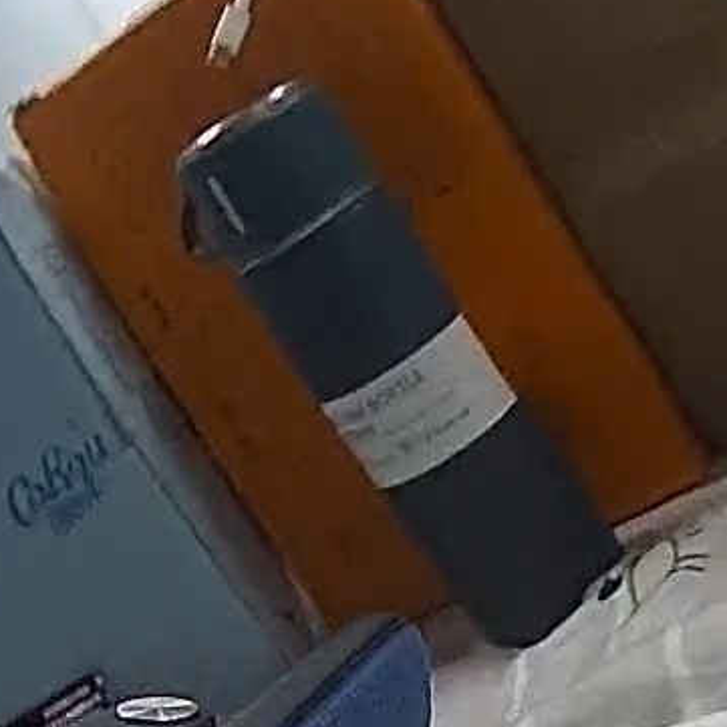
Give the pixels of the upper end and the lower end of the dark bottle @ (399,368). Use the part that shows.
(228,118) and (578,613)

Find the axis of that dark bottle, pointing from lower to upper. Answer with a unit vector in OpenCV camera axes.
x=-0.58, y=-0.81, z=-0.10

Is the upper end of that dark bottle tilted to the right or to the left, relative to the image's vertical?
Left.

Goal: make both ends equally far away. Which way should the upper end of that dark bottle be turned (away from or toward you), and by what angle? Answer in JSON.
{"turn": "away", "degrees": 7}

